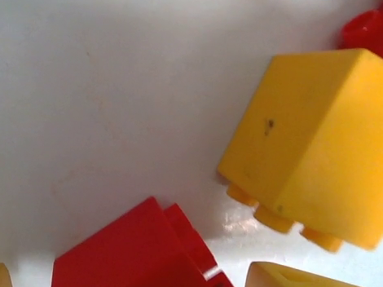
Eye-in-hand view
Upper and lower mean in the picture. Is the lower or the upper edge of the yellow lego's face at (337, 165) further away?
Lower.
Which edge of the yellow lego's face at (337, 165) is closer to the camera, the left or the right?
Left.
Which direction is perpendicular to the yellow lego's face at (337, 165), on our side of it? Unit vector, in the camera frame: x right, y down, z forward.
(0.31, 0.23, -0.92)
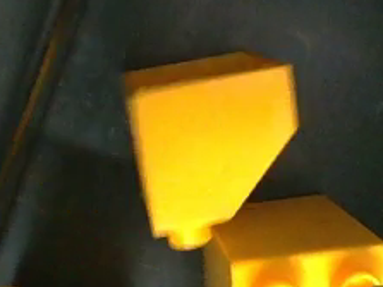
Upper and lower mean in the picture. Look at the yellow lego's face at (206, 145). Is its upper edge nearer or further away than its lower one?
Nearer.
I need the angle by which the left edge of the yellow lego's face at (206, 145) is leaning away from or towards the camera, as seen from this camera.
Towards by 8 degrees.
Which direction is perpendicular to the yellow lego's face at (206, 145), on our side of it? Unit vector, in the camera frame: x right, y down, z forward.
(0.12, 0.19, -0.97)
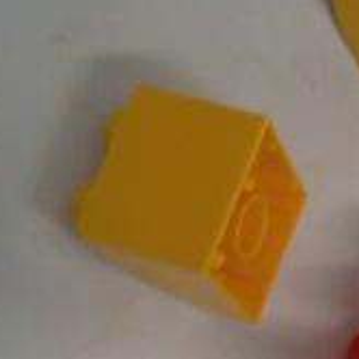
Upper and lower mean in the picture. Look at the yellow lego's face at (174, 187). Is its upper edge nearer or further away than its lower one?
Further away.
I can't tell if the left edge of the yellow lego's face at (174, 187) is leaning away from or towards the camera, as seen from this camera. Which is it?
Away.
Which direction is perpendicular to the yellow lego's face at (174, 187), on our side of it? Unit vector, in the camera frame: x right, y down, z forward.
(-0.37, -0.43, -0.82)
